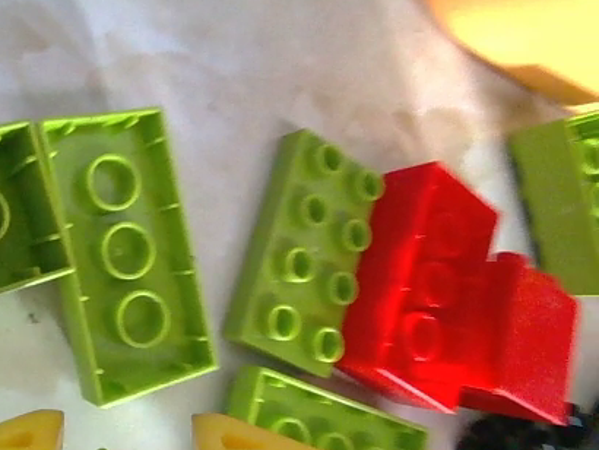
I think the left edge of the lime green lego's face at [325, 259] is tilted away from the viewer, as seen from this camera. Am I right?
no

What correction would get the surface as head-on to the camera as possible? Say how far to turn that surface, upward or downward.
turn it down by 8 degrees

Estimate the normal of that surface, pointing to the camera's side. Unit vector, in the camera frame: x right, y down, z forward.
x=0.63, y=-0.16, z=-0.76

